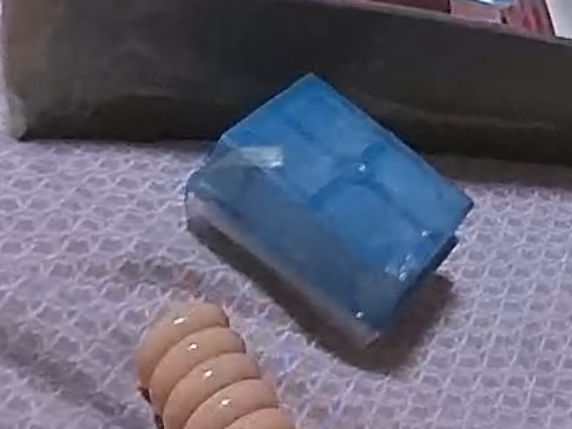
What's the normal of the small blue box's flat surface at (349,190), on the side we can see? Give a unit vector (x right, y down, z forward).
[0.27, -0.56, -0.78]
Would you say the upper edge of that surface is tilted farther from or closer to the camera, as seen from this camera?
farther
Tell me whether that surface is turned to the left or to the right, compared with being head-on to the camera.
right
